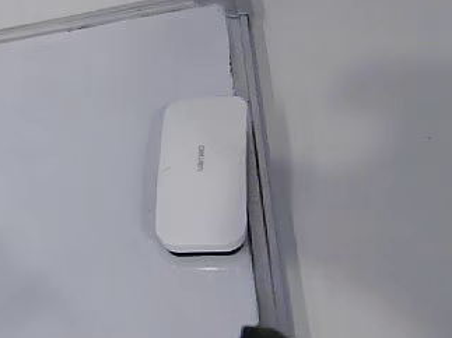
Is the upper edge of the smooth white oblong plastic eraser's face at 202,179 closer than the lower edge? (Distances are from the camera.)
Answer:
No.
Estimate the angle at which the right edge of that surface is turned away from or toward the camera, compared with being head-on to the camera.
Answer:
Toward the camera by 6°.
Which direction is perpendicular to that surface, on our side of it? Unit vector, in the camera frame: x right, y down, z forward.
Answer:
(-0.07, -0.57, -0.82)
